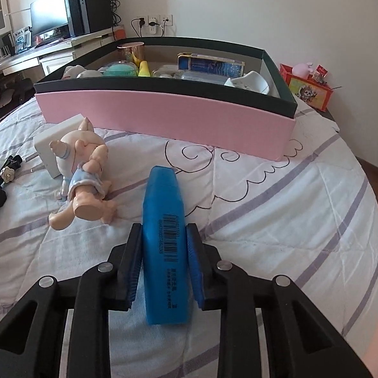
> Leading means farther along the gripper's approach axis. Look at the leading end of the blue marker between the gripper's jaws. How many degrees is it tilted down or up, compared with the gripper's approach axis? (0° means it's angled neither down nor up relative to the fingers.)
Up by 44°
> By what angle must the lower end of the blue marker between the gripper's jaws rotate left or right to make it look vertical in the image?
0°
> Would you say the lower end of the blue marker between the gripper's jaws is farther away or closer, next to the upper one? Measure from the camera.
Closer
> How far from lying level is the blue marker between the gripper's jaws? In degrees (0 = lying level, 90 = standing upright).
9°
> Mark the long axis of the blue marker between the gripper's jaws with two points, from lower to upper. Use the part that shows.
(165, 324) and (163, 166)
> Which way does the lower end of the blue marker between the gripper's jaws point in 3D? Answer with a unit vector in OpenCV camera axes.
x=0.07, y=0.88, z=-0.47
